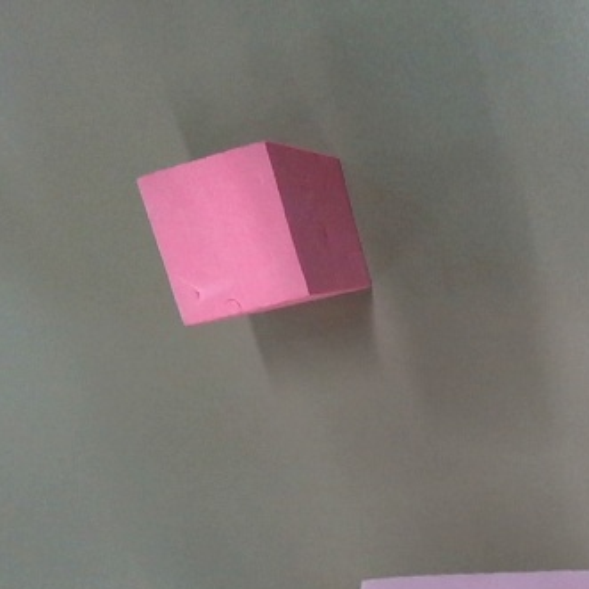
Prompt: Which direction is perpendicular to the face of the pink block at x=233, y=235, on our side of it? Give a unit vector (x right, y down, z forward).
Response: [-0.48, 0.08, -0.87]

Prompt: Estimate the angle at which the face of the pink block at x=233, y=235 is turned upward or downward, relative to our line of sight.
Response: Down by 1 degree

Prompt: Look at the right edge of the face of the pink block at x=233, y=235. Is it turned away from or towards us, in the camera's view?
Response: Towards

